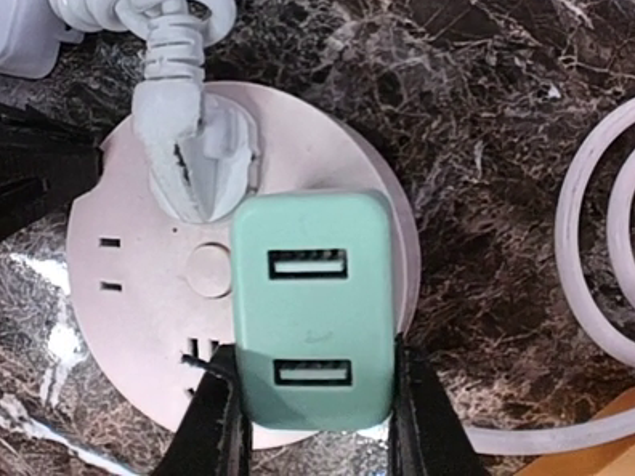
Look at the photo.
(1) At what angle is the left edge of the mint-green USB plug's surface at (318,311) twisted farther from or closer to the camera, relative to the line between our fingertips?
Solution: 4 deg farther
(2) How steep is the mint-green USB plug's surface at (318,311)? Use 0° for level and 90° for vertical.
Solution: 4 deg
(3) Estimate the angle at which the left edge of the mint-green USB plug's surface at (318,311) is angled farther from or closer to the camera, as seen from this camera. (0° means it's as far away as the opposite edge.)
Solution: 6 deg farther
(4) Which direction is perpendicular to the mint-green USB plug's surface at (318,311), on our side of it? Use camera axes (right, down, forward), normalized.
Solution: [-0.11, 0.06, -0.99]
